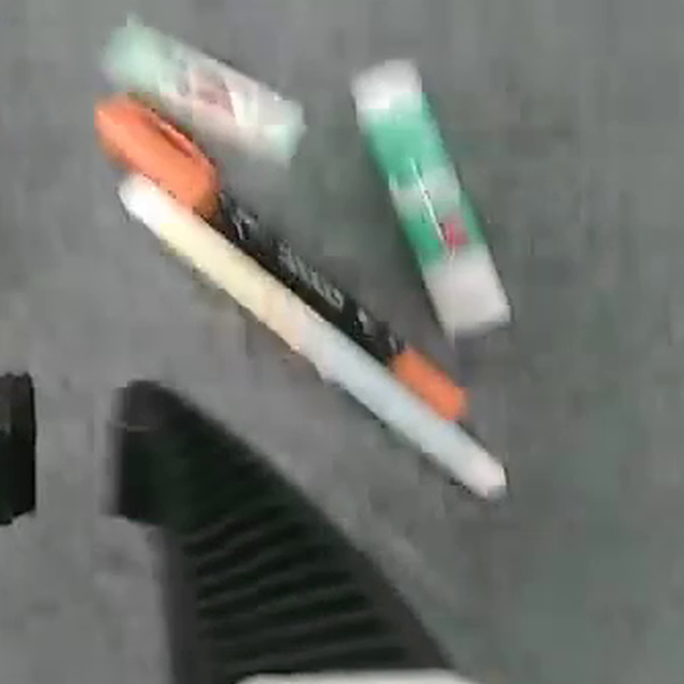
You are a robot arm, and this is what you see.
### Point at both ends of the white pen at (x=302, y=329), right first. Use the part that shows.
(x=502, y=493) and (x=123, y=183)

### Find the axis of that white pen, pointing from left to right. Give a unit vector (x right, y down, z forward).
x=0.75, y=0.63, z=0.21

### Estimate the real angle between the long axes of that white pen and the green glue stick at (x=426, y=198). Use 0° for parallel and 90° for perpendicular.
30 degrees.

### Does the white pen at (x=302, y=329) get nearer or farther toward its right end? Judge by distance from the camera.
Farther.

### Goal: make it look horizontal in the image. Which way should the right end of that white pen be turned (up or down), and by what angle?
Turn it up by 39 degrees.

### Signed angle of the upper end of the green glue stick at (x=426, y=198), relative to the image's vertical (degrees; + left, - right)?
24

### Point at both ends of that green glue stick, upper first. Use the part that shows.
(x=370, y=68) and (x=485, y=330)

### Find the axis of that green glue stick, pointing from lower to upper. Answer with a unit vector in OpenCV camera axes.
x=-0.37, y=-0.93, z=-0.04

